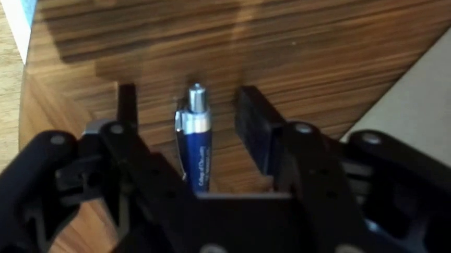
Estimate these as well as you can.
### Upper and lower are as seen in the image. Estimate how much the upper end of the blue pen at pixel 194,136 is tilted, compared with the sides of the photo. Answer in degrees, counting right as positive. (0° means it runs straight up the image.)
-1

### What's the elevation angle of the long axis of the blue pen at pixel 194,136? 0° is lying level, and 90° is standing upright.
17 deg

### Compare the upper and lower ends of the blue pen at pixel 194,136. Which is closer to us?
upper

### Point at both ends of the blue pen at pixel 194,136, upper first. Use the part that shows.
194,83 and 195,192

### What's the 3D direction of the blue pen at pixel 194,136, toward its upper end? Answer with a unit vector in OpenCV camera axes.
x=0.03, y=-0.92, z=-0.39

